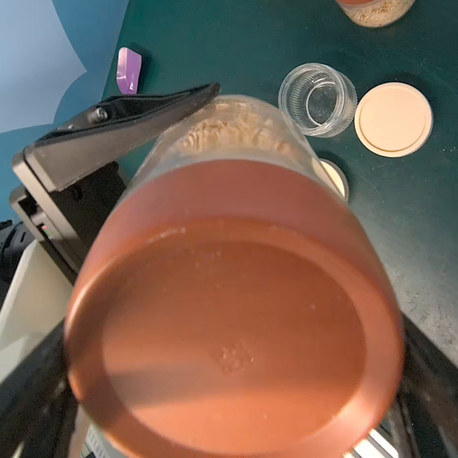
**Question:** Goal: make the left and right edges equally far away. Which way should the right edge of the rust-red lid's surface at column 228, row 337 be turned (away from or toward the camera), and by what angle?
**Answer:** Turn it away from the camera by 1 degree

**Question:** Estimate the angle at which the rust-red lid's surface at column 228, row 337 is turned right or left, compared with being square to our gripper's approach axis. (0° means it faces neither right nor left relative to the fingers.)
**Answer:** Left by 1 degree

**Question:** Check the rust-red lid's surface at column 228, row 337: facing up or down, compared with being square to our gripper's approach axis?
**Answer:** Up

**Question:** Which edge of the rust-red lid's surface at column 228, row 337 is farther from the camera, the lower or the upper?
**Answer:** Lower

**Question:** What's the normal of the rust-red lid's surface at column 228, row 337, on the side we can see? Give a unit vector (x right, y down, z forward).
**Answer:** [-0.01, 0.48, -0.88]

